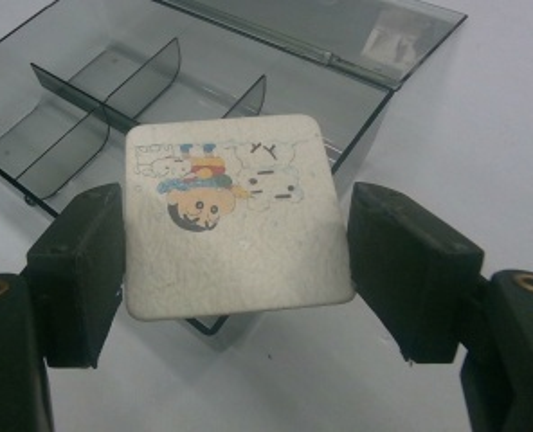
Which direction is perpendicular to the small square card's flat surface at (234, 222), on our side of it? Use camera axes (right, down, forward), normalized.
(0.10, -0.28, -0.95)
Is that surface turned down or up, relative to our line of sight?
up
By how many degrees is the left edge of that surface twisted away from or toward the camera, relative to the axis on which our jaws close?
3° away from the camera
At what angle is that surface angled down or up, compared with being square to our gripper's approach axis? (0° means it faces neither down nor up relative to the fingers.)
34° up
